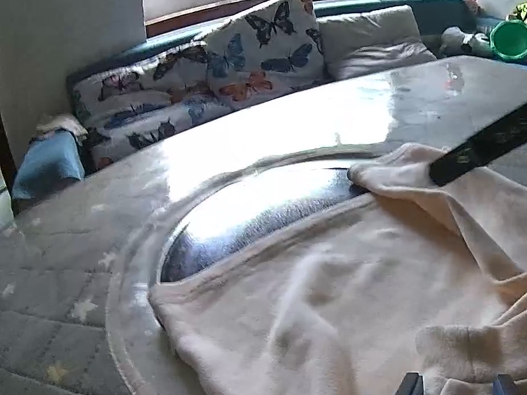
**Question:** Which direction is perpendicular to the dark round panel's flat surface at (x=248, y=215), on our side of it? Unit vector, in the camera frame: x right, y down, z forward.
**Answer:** x=-0.18, y=-0.86, z=-0.48

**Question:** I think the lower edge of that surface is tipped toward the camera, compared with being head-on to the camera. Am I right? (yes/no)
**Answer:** yes

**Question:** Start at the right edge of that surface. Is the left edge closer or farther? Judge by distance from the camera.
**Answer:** farther

